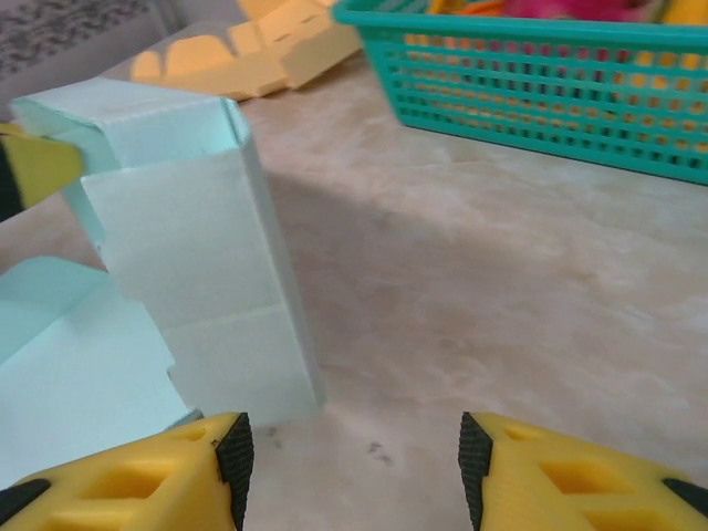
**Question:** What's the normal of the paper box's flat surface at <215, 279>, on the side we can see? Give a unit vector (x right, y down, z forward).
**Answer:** (0.13, 0.48, -0.87)

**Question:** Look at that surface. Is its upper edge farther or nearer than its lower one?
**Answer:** nearer

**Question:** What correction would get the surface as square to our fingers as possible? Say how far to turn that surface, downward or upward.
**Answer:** turn it 4° up

